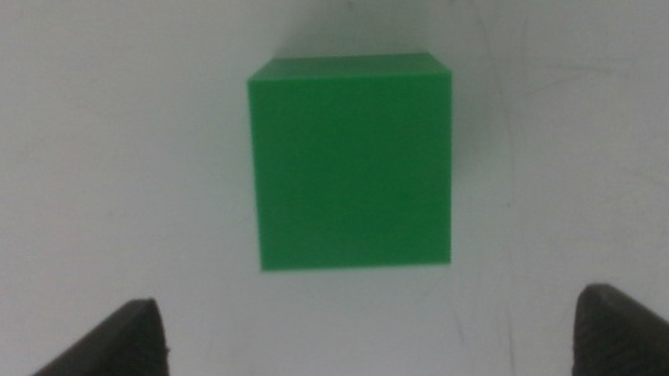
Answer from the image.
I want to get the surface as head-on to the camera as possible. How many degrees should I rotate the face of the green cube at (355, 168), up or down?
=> Turn it up by 13 degrees.
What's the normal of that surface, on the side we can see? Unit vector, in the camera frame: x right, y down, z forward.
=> (-0.01, 0.25, -0.97)
